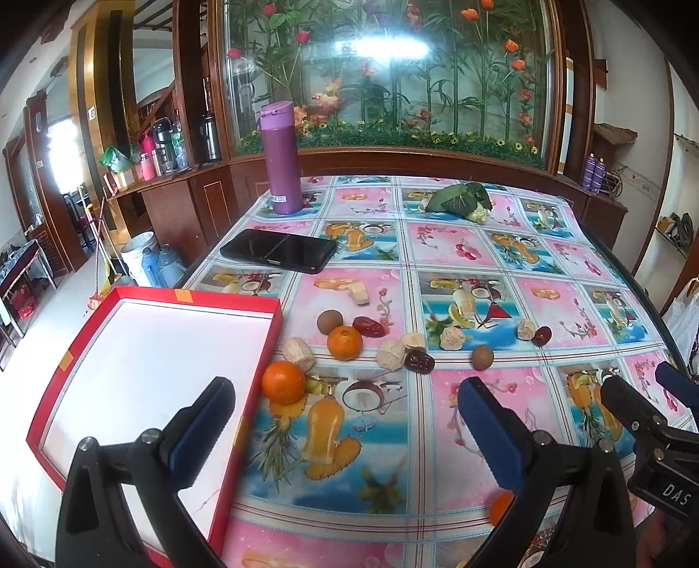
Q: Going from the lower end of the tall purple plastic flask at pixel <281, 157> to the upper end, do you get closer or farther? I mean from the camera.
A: closer
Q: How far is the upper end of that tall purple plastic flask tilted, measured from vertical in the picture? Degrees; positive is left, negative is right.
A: 7
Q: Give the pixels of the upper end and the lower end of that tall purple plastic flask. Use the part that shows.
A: <275, 102> and <289, 214>
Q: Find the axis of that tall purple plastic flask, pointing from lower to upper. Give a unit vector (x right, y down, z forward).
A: x=-0.03, y=-0.79, z=-0.62
